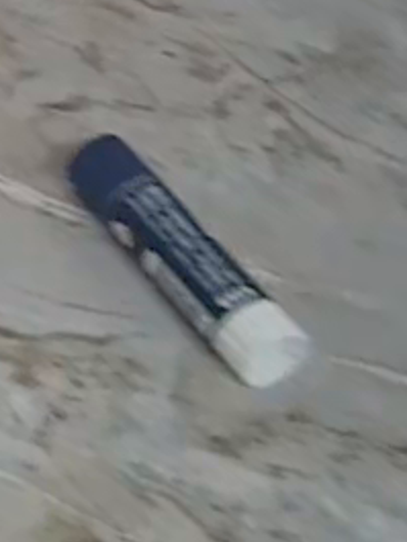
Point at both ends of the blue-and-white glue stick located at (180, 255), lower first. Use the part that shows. (288, 375) and (81, 146)
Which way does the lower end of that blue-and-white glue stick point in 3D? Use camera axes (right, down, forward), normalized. x=0.58, y=0.68, z=-0.45
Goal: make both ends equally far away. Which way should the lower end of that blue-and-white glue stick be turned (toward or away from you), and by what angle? Turn it 28 degrees away from me
